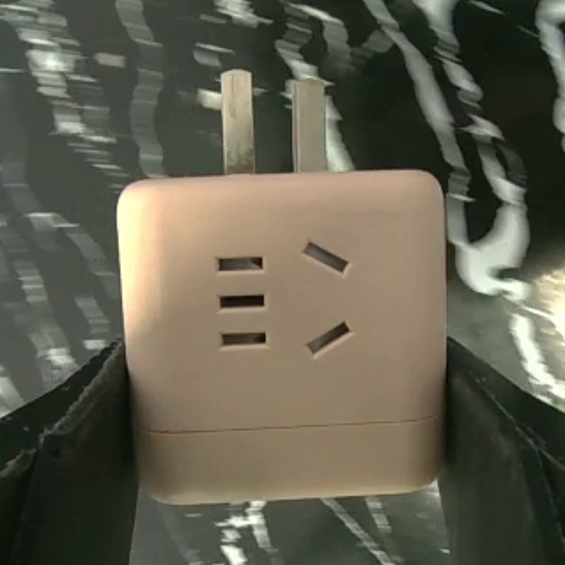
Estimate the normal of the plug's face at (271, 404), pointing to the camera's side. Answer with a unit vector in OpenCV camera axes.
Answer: x=-0.01, y=0.14, z=-0.99
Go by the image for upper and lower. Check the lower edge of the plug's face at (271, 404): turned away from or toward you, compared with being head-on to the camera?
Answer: Away.
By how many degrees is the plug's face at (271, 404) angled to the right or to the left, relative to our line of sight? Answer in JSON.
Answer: {"direction": "left", "degrees": 2}
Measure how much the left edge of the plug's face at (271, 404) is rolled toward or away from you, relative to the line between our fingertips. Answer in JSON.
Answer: {"direction": "toward", "degrees": 1}
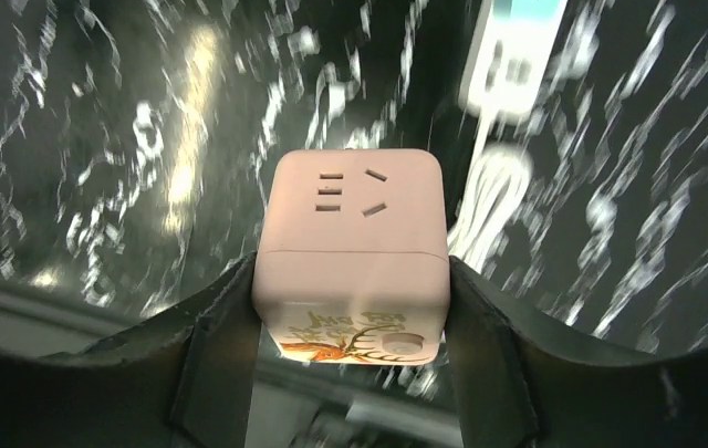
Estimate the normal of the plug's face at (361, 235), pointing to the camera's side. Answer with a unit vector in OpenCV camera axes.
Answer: x=-0.06, y=-0.57, z=-0.82
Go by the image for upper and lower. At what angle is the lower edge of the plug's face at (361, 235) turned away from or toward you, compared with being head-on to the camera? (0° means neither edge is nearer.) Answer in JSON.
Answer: {"direction": "toward", "degrees": 33}
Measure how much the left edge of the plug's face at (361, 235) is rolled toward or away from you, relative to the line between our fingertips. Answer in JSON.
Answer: {"direction": "away", "degrees": 3}
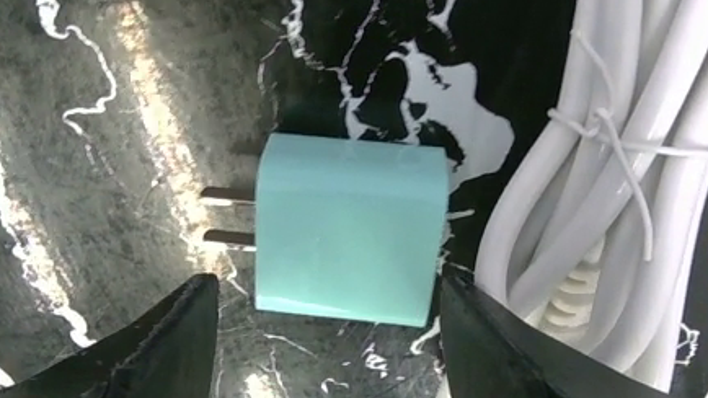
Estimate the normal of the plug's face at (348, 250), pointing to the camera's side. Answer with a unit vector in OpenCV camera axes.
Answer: x=-0.10, y=0.42, z=-0.90
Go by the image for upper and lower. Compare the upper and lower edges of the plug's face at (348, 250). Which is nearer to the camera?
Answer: Upper.
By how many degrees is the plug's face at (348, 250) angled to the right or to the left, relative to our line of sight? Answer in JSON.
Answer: {"direction": "left", "degrees": 7}
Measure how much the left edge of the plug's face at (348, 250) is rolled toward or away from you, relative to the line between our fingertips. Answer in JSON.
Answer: {"direction": "away", "degrees": 7}
